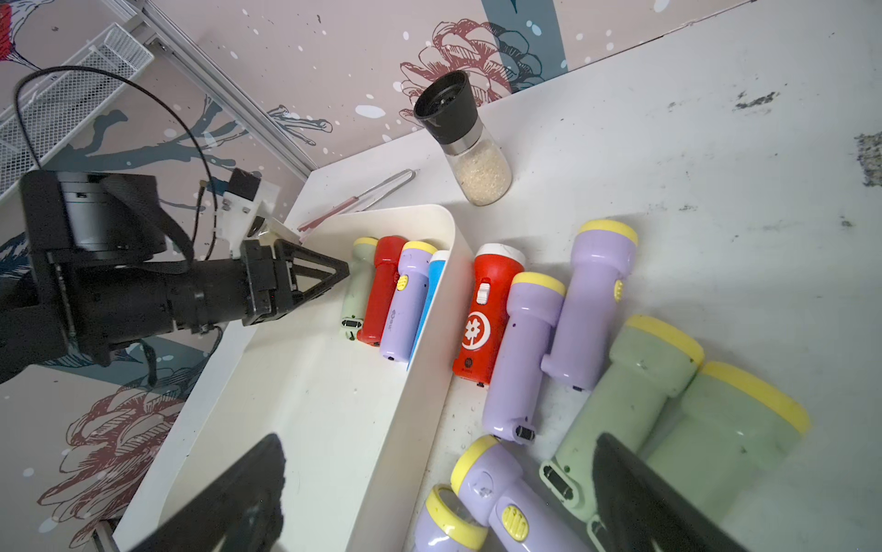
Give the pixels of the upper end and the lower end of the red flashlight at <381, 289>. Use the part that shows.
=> <392, 234> and <371, 345>
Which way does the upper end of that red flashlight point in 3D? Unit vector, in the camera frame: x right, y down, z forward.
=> [0.11, -0.90, 0.42]
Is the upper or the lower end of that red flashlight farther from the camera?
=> Upper.
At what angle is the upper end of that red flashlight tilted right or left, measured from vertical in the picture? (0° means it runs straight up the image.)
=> Right by 11 degrees.
